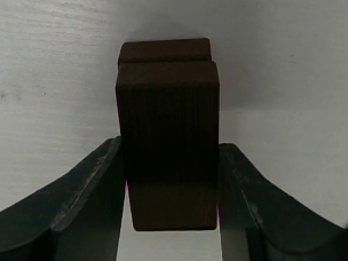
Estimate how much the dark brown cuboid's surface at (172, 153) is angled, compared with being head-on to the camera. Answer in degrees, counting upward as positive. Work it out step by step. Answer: Normal (right, down, forward): x=-0.04, y=0.57, z=-0.82
Result: -38
